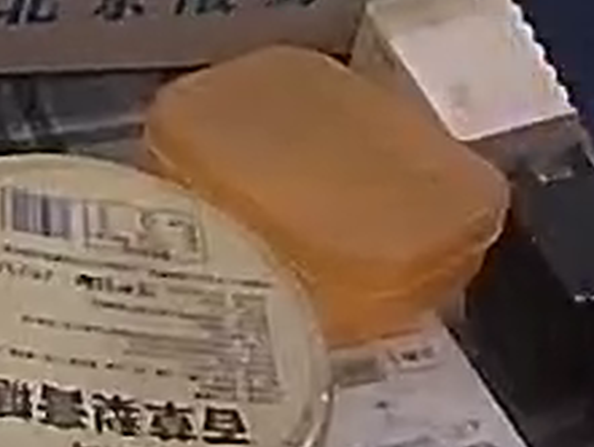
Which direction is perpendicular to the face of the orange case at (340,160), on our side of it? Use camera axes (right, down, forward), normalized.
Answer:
[0.19, -0.72, -0.67]
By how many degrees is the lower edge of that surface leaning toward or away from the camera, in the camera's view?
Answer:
toward the camera by 49°
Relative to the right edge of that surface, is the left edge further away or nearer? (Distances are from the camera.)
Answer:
nearer
